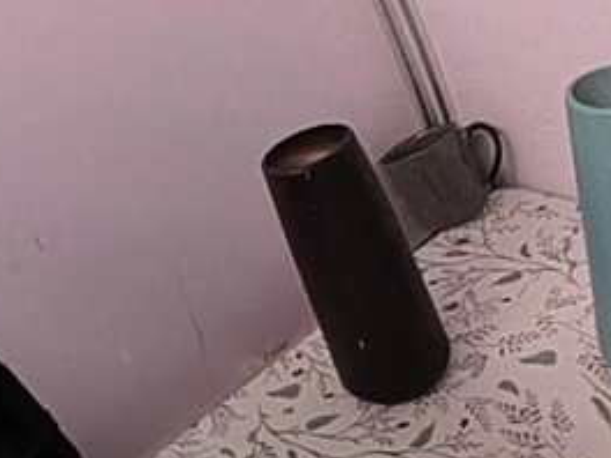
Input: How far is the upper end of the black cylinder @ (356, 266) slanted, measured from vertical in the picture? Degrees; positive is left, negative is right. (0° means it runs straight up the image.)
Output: 22
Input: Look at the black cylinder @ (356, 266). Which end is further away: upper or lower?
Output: Lower.
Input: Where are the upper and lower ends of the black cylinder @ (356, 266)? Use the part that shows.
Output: (298, 133) and (407, 400)
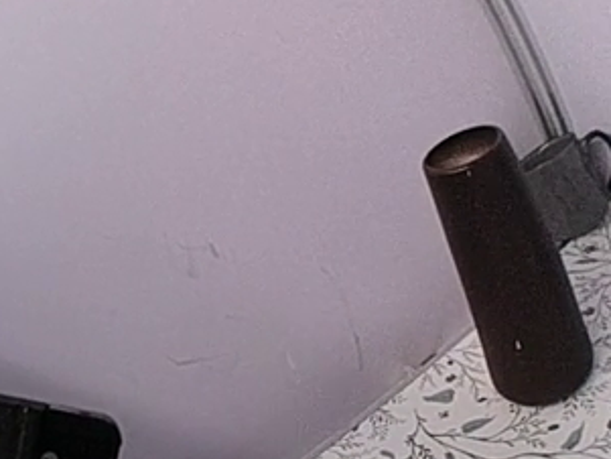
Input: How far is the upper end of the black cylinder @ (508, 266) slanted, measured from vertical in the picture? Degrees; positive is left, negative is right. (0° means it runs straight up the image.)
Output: 18
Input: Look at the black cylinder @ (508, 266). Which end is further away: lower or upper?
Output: Lower.
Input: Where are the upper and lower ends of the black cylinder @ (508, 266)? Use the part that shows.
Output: (458, 133) and (545, 404)
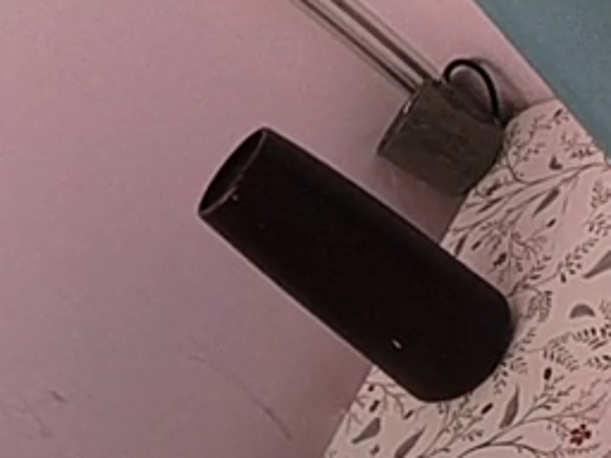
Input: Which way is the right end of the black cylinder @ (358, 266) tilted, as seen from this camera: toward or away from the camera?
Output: Away.
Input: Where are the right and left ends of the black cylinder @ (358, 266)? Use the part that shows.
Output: (489, 375) and (224, 163)
